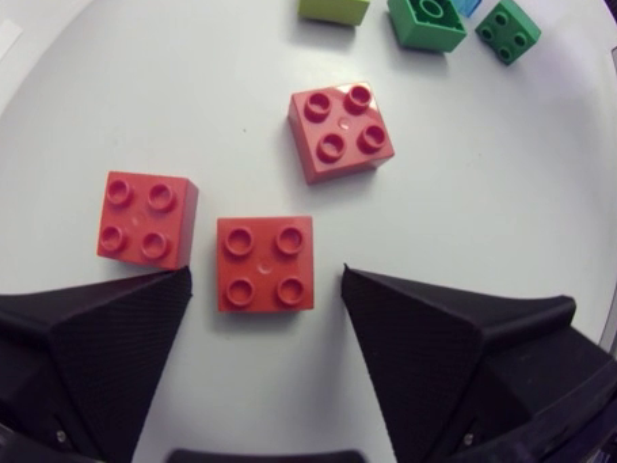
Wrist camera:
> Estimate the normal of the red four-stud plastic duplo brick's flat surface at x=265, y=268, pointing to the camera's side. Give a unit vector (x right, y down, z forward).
[0.13, -0.05, -0.99]
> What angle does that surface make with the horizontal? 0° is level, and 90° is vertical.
1 degree
